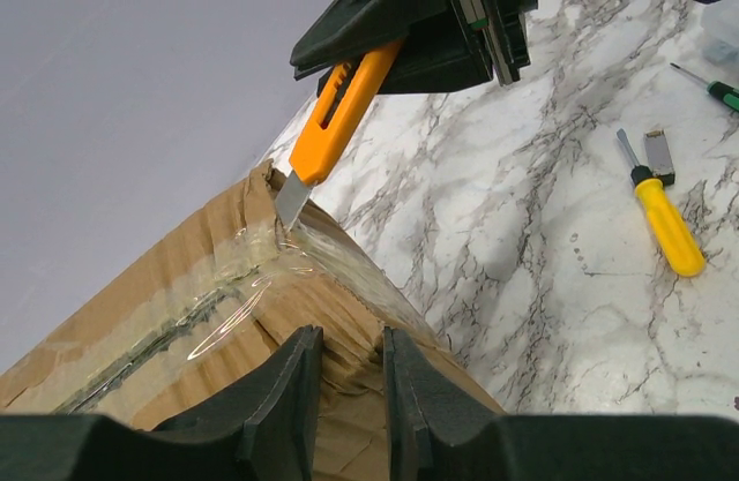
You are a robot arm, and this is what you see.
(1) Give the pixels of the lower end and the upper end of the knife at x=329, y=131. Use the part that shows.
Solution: x=275, y=224 and x=388, y=30
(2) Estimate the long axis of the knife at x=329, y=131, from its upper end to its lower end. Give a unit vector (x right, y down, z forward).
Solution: (-0.49, 0.86, -0.10)
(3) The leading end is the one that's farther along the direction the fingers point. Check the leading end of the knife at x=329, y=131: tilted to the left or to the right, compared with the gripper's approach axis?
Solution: To the right
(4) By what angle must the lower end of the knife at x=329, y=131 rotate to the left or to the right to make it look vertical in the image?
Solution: Turn it 30° to the right
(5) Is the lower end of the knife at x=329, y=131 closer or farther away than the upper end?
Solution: Closer
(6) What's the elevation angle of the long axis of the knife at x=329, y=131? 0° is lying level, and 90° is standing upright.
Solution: 12°
